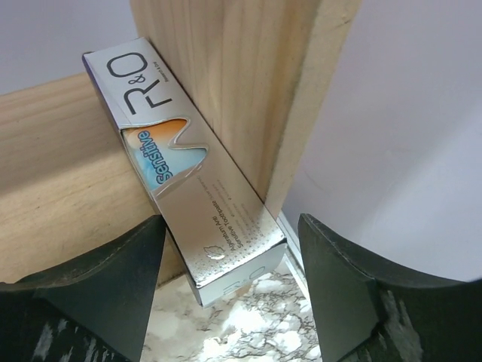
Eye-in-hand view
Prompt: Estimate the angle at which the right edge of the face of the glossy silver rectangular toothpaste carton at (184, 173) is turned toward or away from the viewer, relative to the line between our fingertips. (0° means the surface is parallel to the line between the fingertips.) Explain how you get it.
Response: Normal (right, down, forward): x=0.03, y=-0.51, z=-0.86
Line between the fingertips: x=1.00, y=-0.01, z=-0.01
Result: away from the viewer by 3 degrees

